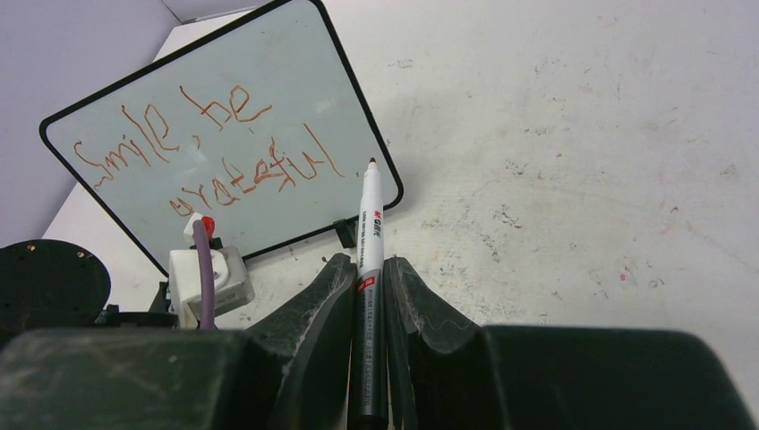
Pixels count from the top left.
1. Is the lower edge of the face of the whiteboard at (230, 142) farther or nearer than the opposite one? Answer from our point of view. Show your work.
Normal (right, down, forward): x=-0.01, y=0.53, z=-0.85
Result: Farther.
